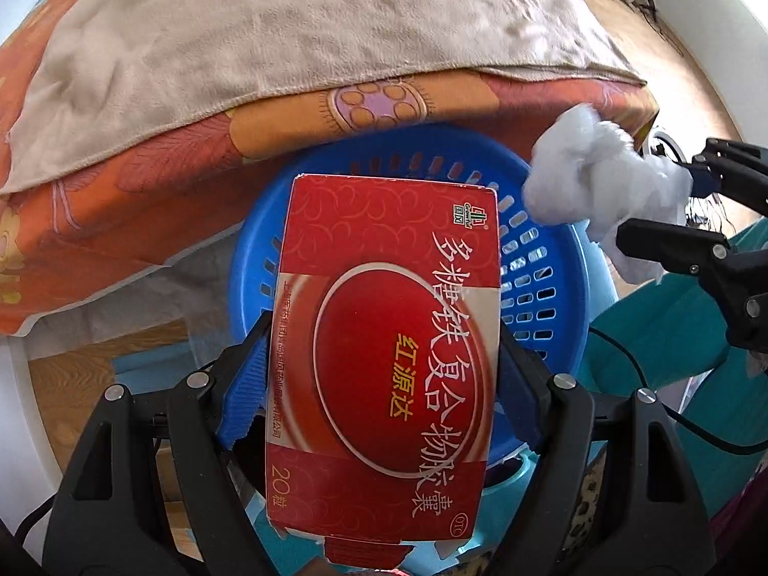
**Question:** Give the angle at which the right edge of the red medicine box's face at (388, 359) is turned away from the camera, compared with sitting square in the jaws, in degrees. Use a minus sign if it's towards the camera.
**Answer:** -2

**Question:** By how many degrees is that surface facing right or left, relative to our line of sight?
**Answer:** 1 degree right

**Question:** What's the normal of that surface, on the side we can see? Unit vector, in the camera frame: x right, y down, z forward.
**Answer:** [0.01, -0.15, -0.99]

